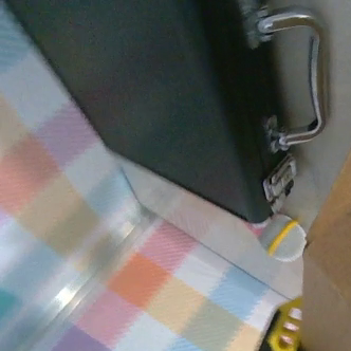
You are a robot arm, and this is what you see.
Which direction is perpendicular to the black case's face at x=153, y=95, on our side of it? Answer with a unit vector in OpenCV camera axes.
x=-0.62, y=0.71, z=-0.33
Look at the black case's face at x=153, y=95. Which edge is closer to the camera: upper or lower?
the upper edge
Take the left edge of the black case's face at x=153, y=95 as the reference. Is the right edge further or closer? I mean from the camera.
closer
